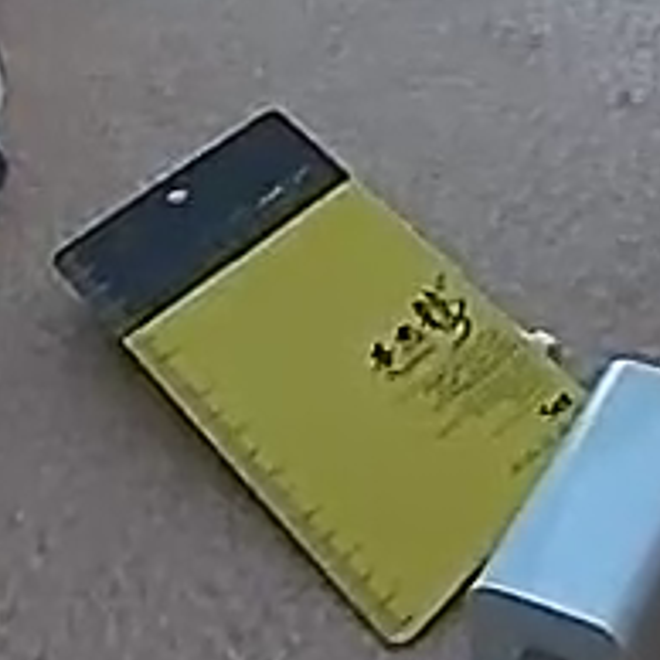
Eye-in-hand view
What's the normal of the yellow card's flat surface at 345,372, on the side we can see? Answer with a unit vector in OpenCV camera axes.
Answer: [-0.20, -0.54, -0.82]
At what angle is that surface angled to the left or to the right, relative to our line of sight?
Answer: 13° left.
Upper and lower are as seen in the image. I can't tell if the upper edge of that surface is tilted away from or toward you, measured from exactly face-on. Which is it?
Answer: Away.
